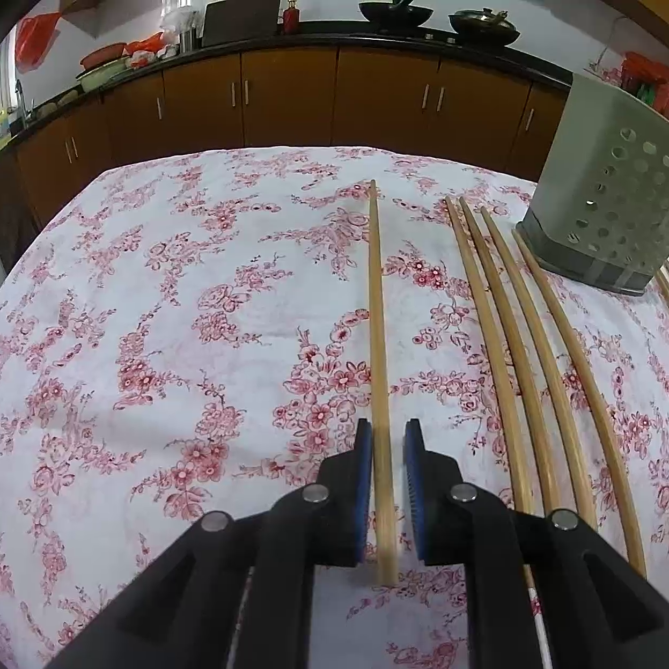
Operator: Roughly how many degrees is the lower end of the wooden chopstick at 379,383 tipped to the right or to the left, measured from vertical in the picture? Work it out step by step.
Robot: Ends: lower 388,585; upper 372,179
Result: Right by 2 degrees.
